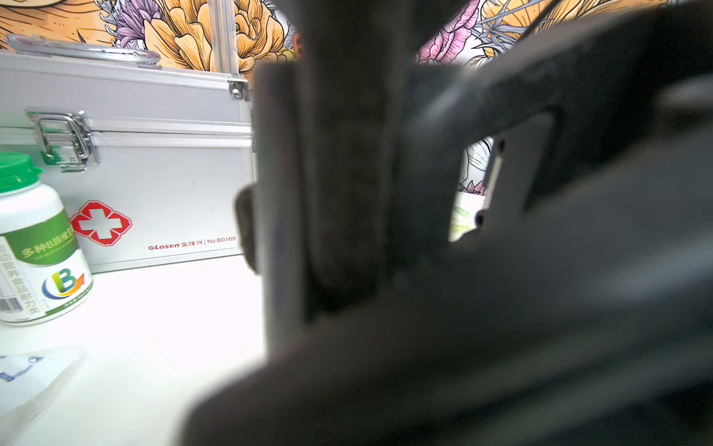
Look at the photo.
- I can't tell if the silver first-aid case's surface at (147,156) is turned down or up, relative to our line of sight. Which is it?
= Down
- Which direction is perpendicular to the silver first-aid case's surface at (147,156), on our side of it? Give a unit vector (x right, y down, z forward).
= (0.39, 0.46, -0.80)
